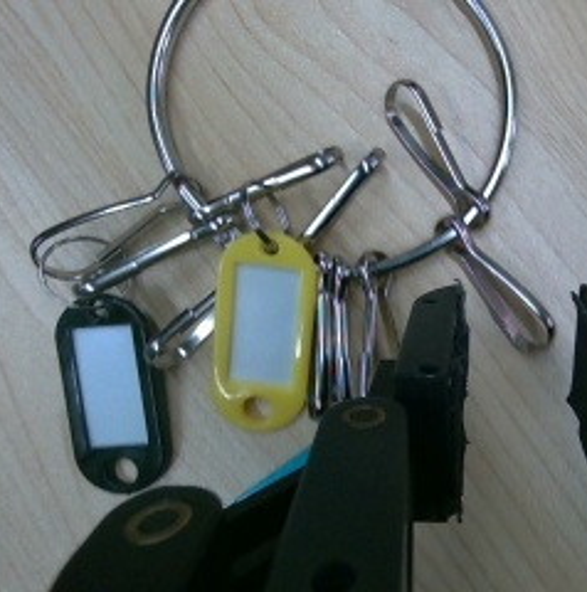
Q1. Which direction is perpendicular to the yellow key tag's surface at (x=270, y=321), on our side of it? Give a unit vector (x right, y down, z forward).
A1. x=-0.23, y=0.24, z=-0.95

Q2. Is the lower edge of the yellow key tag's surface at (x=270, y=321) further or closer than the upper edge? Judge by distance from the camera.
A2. Further

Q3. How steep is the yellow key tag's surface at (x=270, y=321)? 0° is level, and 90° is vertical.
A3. 14°

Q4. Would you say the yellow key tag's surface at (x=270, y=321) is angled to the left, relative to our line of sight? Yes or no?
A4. Yes

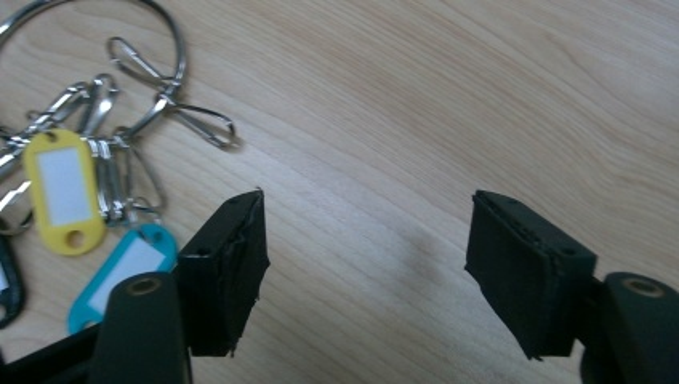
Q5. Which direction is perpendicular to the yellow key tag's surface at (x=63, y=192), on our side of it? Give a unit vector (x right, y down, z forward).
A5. x=0.15, y=-0.07, z=-0.99

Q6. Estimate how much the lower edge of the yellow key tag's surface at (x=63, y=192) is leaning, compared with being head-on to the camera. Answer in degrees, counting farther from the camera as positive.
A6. -5

